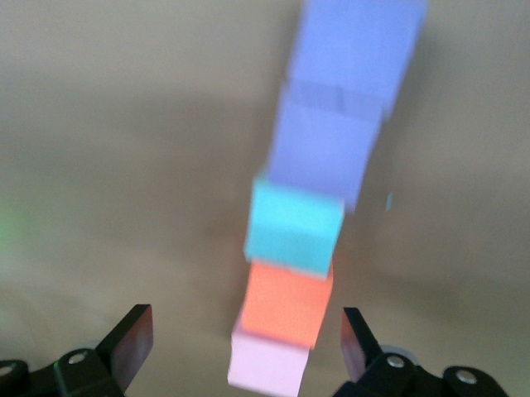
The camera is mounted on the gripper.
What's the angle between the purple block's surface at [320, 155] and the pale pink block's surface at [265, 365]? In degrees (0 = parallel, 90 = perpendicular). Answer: 1°
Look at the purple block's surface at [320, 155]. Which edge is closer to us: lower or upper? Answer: the upper edge
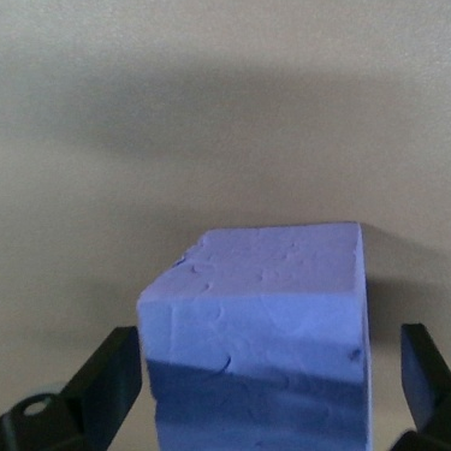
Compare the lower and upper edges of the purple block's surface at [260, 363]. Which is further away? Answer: the lower edge
